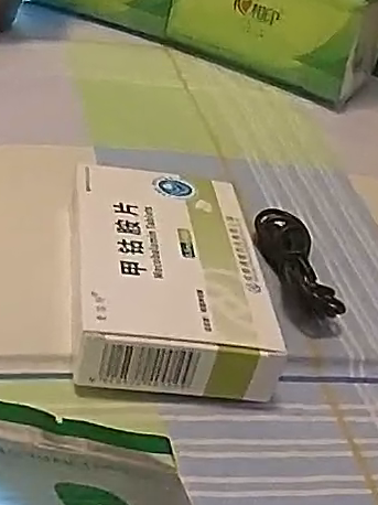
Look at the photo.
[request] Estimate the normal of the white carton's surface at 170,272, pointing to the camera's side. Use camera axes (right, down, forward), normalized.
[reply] x=0.22, y=-0.82, z=-0.53
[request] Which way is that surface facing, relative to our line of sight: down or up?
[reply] Up.
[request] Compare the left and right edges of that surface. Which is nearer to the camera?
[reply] Left.
